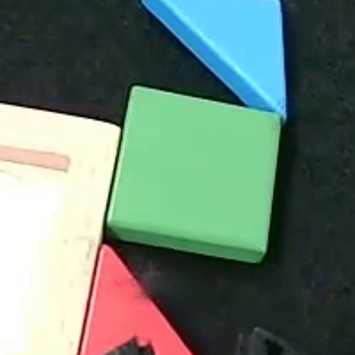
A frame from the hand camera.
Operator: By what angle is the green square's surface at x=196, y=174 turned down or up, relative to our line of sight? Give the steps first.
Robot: Normal (right, down, forward): [0.08, -0.44, -0.90]
Result: 26 degrees up
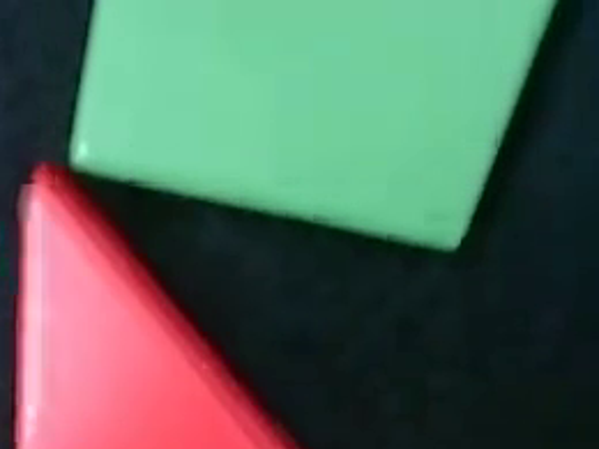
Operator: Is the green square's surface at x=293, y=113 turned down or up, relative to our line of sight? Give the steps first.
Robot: Normal (right, down, forward): [0.11, 0.28, -0.95]
Result: down
